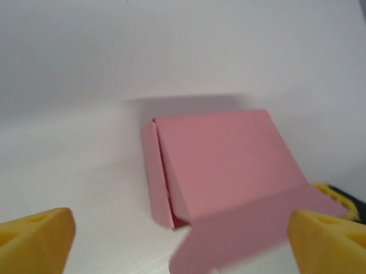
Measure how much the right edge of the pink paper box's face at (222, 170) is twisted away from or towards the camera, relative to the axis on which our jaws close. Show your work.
Normal (right, down, forward): (0.37, -0.43, -0.82)
Line between the fingertips: (1.00, 0.00, -0.01)
Result: 22 degrees away from the camera
